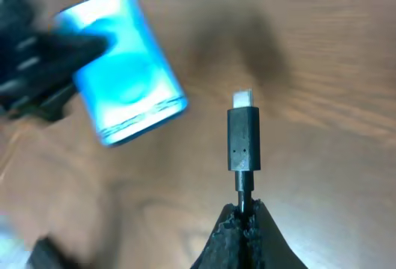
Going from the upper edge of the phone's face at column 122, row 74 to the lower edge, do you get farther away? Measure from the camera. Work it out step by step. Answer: Normal (right, down, forward): x=-0.11, y=-0.25, z=-0.96
Result: No.
